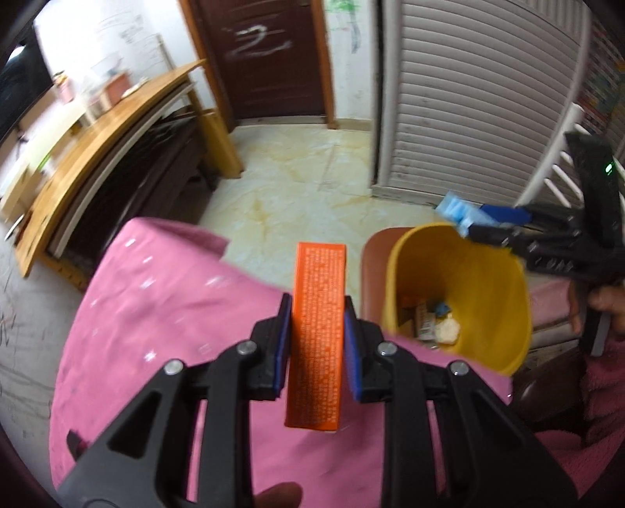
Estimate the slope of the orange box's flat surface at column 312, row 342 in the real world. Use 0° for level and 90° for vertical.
8 degrees.
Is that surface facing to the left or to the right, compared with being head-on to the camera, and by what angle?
Left by 1 degree.
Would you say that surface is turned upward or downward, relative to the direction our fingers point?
Up.
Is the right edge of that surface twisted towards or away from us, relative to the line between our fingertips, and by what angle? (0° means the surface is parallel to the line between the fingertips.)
Towards by 1 degree.
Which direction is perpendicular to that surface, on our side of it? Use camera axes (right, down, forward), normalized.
(-0.01, -0.39, -0.92)
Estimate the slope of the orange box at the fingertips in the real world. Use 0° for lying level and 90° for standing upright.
5 degrees.
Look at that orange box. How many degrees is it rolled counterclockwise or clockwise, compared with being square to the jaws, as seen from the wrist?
CW by 5 degrees.
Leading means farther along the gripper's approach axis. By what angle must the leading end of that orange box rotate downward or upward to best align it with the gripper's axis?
Turn it down by 50 degrees.
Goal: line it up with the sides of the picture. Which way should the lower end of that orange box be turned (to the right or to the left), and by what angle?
Turn it right by 4 degrees.
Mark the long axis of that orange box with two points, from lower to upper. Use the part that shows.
column 310, row 430 and column 323, row 243
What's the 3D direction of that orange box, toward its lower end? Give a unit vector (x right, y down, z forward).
(-0.07, 0.92, -0.39)
